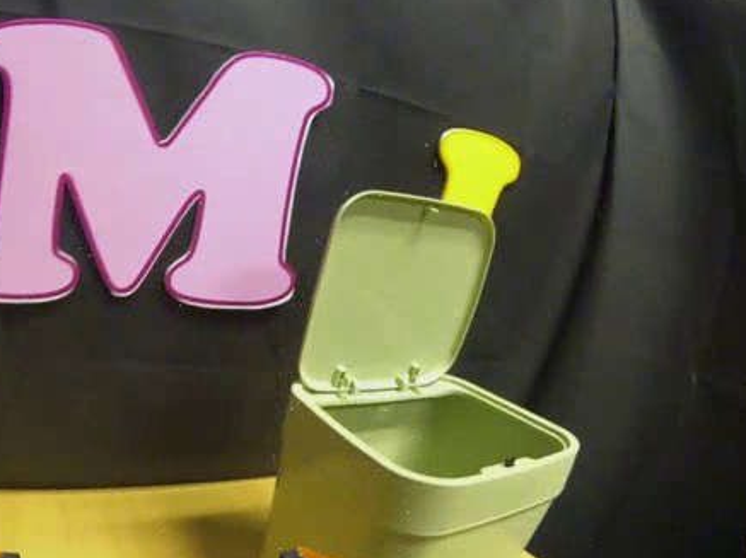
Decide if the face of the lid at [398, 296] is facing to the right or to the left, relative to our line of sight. to the right
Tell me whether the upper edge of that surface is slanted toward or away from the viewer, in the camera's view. toward the viewer
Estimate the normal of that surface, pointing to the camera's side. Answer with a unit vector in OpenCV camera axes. [0.57, 0.27, -0.78]
